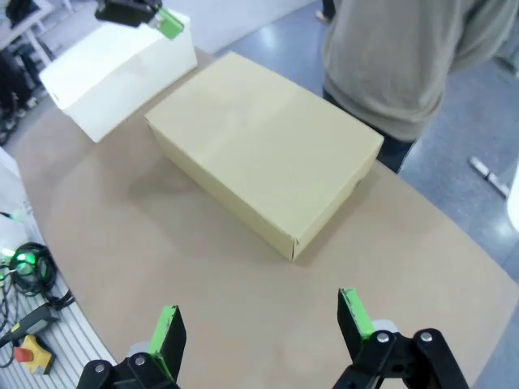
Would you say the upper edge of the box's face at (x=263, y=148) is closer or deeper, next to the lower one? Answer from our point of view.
deeper
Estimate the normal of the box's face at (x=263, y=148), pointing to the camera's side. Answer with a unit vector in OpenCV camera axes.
[-0.07, -0.43, -0.90]
